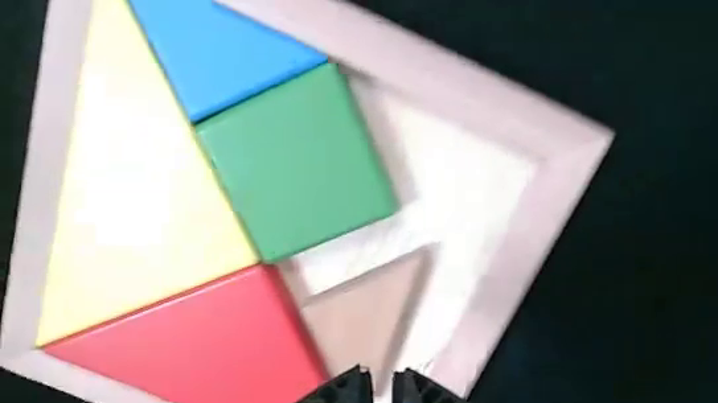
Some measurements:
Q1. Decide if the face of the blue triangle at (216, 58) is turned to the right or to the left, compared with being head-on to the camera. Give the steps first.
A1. Normal (right, down, forward): [-0.09, 0.17, -0.98]
Result: Left

